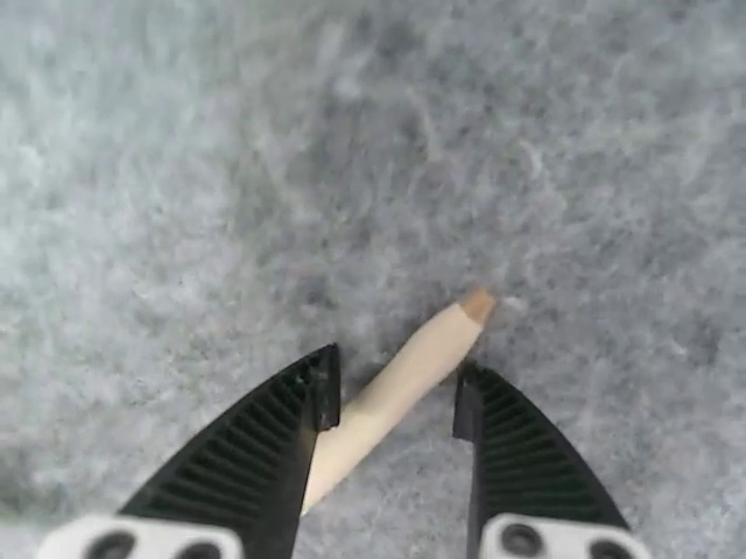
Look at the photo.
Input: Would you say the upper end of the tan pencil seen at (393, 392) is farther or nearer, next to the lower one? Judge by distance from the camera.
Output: Nearer
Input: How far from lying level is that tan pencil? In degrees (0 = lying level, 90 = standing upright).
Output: 9 degrees
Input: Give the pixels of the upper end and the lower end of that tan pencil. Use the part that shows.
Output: (485, 290) and (292, 502)
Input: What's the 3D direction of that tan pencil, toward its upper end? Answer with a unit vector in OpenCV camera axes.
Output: [0.63, -0.75, -0.21]
